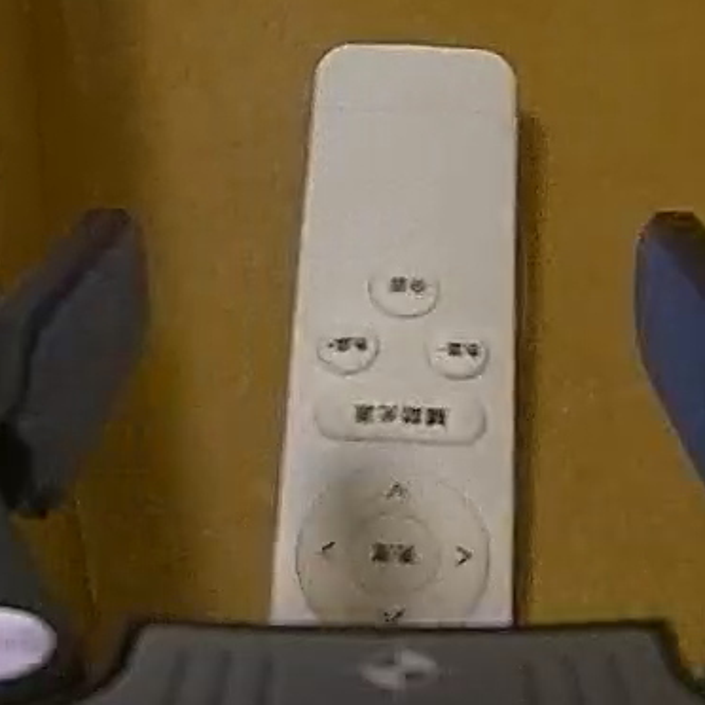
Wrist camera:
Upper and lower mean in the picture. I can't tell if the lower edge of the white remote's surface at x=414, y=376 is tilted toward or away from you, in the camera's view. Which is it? Toward.
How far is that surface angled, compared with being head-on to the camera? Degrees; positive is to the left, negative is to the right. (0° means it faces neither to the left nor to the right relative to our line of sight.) -7
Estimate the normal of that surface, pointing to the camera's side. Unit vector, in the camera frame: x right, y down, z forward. x=0.07, y=-0.38, z=-0.92
